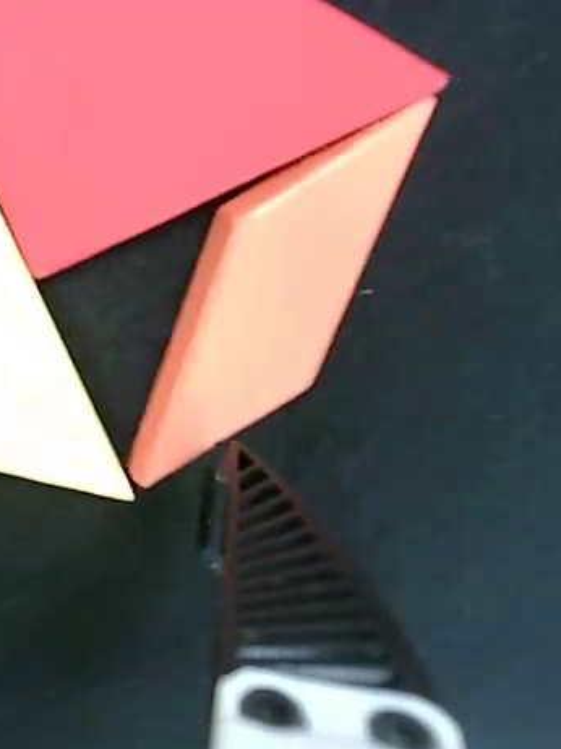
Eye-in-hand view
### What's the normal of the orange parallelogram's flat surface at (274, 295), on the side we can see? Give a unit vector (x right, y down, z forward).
[0.53, 0.48, -0.70]

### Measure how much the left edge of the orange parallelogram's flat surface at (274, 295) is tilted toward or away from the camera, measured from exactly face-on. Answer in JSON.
{"direction": "toward", "degrees": 36}

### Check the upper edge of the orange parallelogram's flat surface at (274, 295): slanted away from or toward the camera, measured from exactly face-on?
Toward

